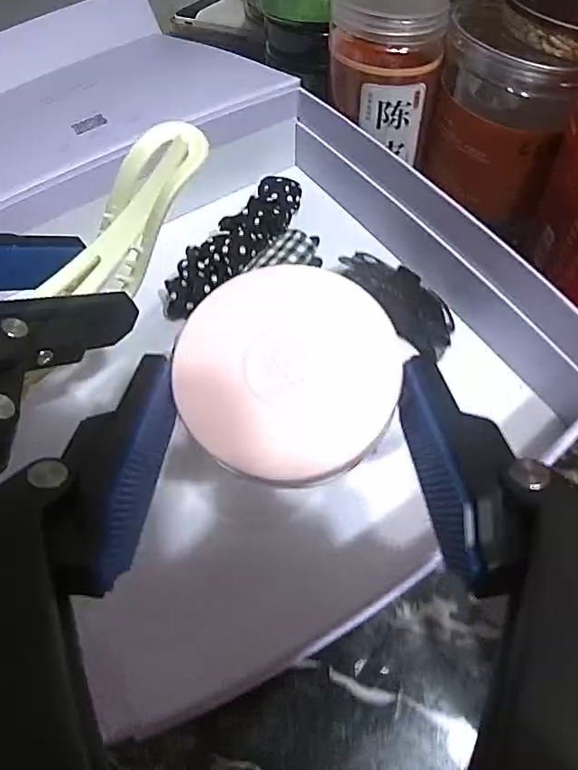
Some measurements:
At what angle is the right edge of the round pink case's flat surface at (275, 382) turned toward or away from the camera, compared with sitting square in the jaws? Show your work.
Normal (right, down, forward): (-0.10, -0.29, -0.95)
Line between the fingertips: (1.00, 0.00, 0.01)
Result: 6° toward.
